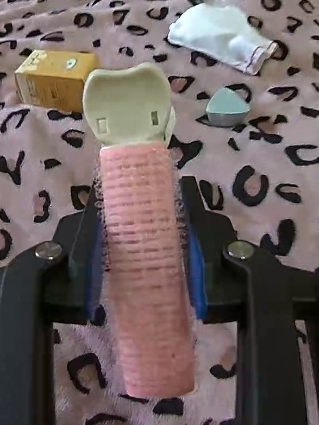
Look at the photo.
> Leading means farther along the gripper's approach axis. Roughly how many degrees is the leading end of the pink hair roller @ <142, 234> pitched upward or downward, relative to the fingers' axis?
55° upward
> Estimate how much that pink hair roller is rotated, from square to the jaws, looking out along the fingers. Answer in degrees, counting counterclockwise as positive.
7
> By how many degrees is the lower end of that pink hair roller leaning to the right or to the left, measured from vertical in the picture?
6° to the right
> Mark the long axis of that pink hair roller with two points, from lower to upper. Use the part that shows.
<161, 399> and <125, 65>
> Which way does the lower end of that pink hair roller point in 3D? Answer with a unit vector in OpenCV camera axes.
[0.11, 0.99, 0.00]
